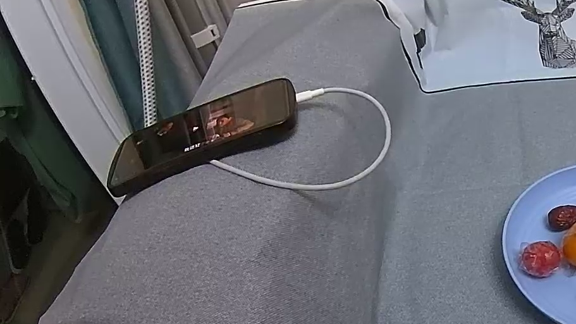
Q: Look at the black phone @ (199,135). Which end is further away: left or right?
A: the left end
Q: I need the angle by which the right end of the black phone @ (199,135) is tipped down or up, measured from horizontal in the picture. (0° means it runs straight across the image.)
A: 20° up
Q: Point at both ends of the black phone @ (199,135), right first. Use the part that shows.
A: (298,104) and (104,173)
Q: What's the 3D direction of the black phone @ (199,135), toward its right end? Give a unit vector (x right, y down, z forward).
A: (0.96, -0.26, -0.13)
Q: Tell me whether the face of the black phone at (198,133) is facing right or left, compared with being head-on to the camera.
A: left
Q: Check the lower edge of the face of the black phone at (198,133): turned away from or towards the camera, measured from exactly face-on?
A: towards the camera
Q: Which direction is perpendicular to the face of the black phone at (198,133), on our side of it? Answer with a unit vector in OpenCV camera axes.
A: (-0.29, -0.76, -0.59)
